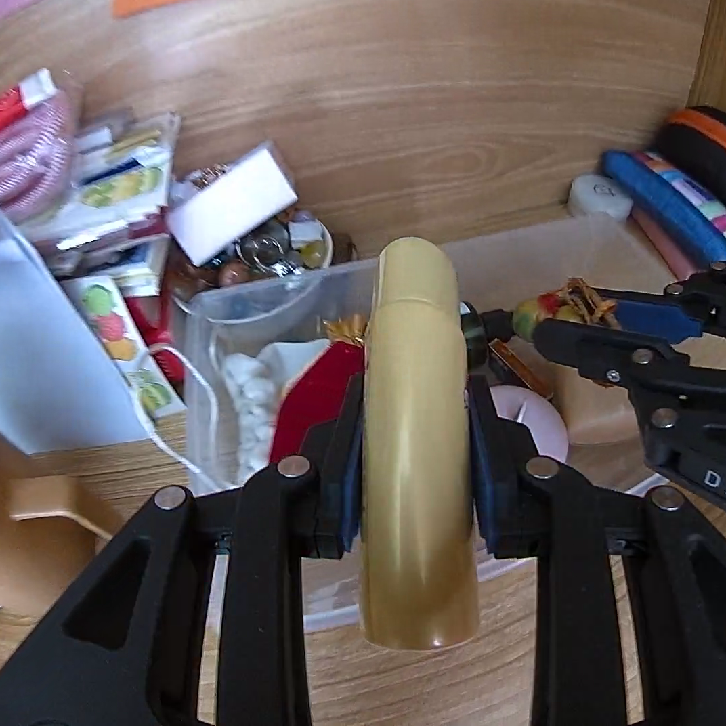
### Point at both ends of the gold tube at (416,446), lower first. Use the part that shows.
(422,649) and (412,237)

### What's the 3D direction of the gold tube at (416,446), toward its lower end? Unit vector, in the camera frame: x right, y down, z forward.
x=-0.04, y=0.92, z=-0.38

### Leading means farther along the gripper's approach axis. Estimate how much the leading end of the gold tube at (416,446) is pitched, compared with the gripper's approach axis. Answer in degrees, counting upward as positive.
41

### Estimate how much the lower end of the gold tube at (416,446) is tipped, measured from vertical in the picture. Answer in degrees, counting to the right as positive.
1

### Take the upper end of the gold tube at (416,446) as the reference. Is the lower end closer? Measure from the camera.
yes

